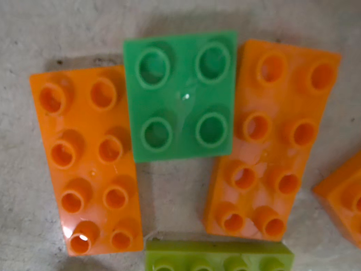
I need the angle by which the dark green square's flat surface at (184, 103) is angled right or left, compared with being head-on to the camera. 7 degrees right.
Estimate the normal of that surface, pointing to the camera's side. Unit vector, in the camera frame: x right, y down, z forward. [0.10, 0.09, -0.99]
